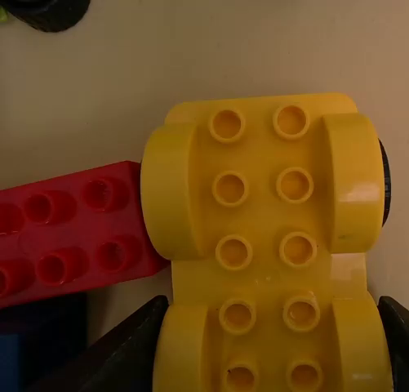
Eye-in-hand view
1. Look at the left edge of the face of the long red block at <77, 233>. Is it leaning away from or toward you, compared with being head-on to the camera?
Away
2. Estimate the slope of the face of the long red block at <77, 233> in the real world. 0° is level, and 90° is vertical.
5 degrees
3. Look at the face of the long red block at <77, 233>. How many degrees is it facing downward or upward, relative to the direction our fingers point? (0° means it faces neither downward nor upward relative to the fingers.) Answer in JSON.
{"direction": "up", "degrees": 28}
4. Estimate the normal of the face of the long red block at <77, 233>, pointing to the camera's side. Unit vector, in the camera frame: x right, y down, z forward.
x=-0.18, y=-0.04, z=-0.98
